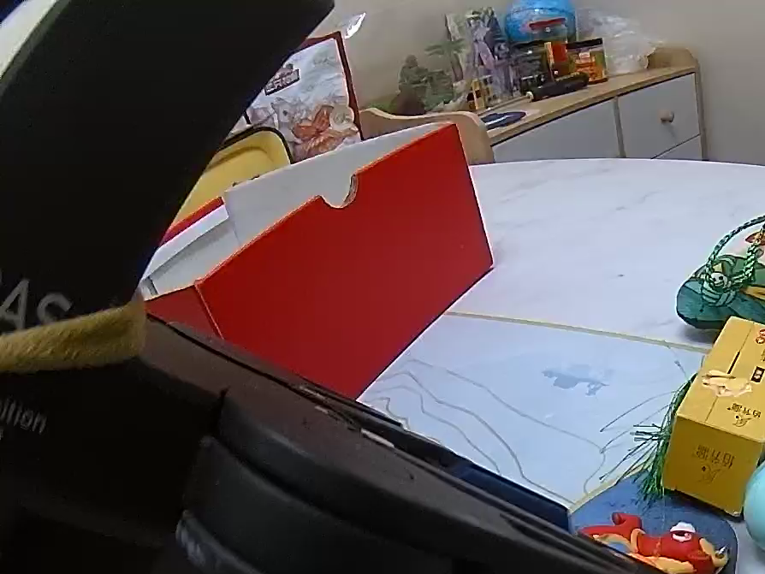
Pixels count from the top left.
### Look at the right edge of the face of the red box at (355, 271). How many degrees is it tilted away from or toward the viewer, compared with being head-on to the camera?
43 deg away

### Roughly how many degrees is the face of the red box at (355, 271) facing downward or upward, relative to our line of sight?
5 deg up

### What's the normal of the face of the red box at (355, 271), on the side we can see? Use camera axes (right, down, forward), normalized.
x=0.71, y=-0.04, z=-0.70

